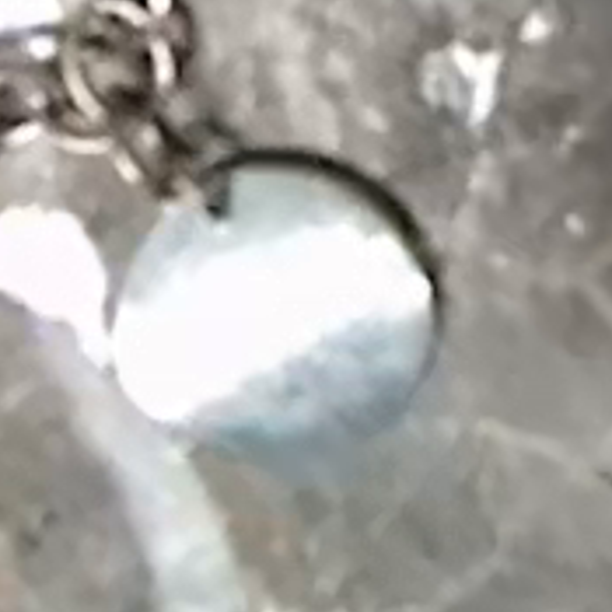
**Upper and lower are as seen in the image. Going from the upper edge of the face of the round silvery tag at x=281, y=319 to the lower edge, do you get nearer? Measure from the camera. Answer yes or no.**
no

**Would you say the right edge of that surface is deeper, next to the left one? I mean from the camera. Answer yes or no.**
no

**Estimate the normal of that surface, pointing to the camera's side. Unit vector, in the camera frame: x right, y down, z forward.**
x=-0.26, y=0.49, z=-0.83

